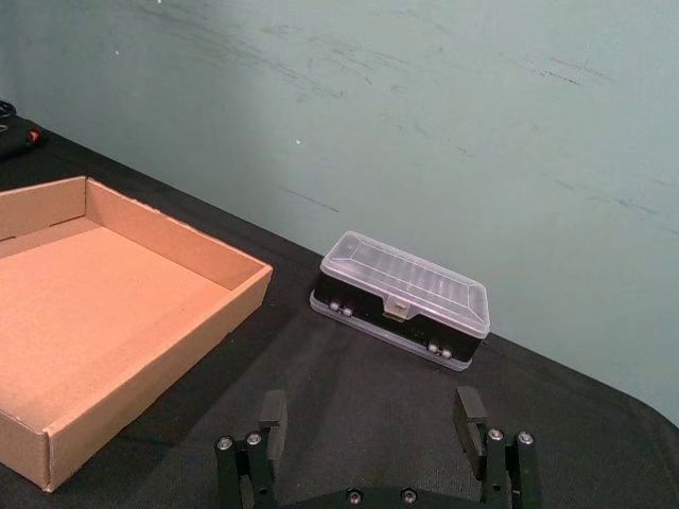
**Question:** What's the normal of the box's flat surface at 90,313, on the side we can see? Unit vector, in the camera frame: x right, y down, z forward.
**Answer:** x=0.31, y=-0.85, z=-0.43

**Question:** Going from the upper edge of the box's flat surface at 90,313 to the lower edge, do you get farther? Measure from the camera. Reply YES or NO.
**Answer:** NO

